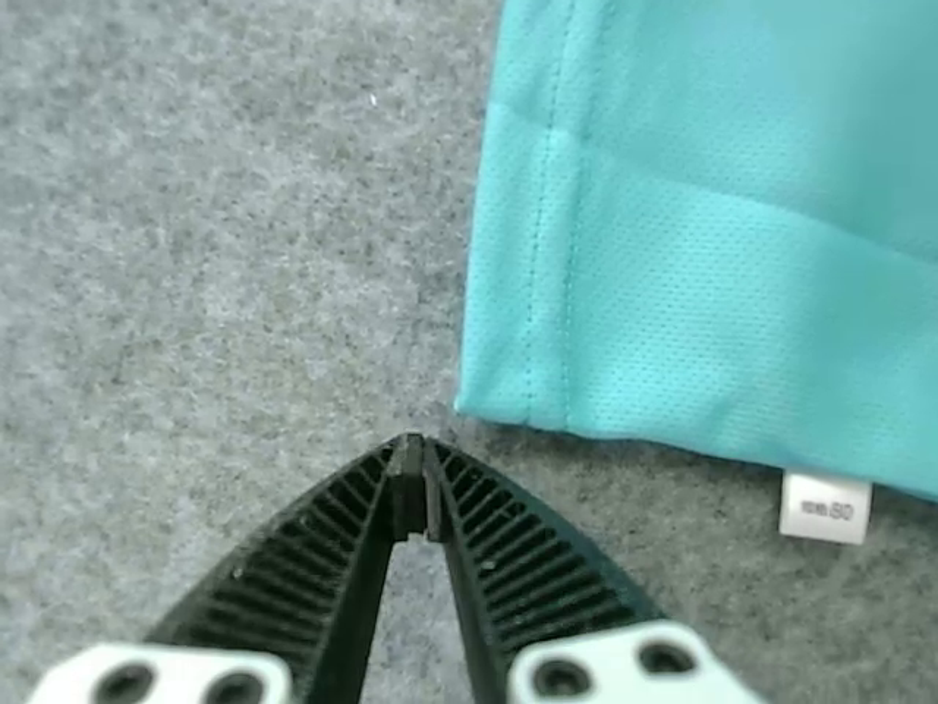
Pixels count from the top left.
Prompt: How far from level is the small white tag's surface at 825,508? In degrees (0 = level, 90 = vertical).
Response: 11°.

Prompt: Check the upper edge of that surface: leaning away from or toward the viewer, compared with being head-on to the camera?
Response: Toward the viewer.

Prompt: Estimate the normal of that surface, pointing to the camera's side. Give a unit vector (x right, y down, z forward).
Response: (-0.15, 0.24, -0.96)

